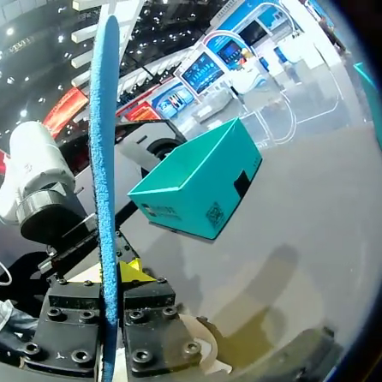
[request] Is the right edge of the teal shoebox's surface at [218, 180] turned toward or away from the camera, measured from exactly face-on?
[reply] Away.
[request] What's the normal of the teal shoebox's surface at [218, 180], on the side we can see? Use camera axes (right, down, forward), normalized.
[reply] (0.59, -0.04, -0.81)
